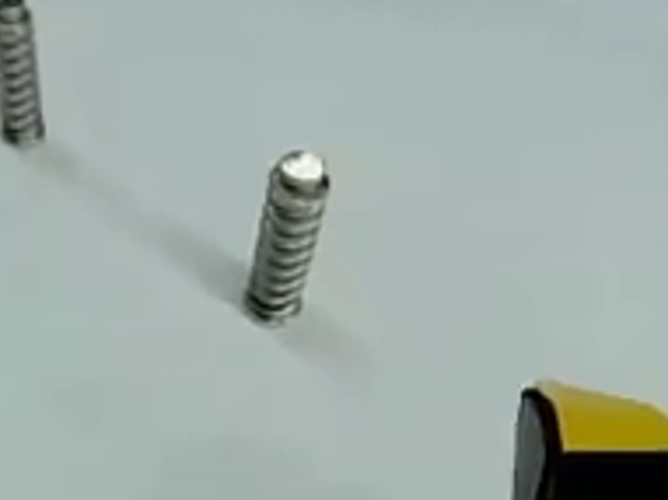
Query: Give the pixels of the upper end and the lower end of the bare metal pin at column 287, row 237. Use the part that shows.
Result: column 305, row 151 and column 267, row 322
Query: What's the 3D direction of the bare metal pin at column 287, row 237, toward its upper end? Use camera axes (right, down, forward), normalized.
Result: (0.18, -0.64, -0.75)
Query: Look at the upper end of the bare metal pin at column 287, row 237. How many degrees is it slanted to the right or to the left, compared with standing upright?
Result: 0°
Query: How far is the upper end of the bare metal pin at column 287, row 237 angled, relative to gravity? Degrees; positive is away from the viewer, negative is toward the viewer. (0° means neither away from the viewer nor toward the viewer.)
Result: -1
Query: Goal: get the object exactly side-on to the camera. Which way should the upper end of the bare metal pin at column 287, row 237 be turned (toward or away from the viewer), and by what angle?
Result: turn it away from the viewer by 49°
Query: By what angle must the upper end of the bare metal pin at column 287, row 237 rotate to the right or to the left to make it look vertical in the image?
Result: turn it left by 13°
